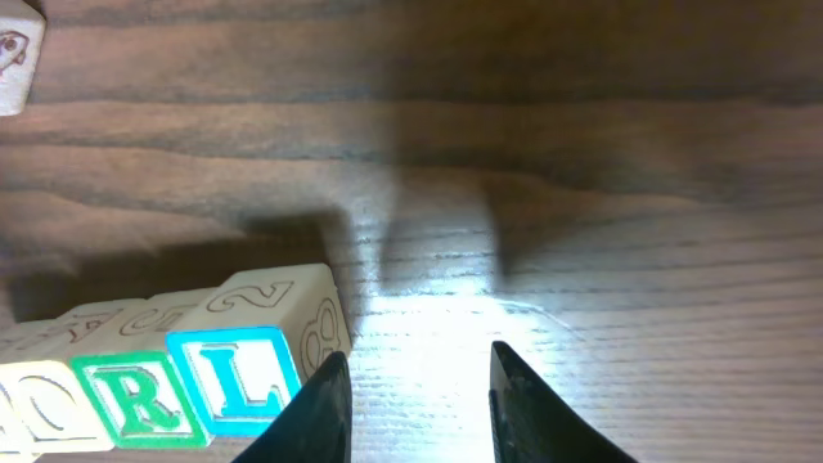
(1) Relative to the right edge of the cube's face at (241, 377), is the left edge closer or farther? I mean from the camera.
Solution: farther
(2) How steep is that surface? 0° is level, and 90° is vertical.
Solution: 3°
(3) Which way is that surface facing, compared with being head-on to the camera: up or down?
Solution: down
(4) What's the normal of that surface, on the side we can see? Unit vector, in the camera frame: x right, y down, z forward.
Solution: x=-0.13, y=0.31, z=-0.94
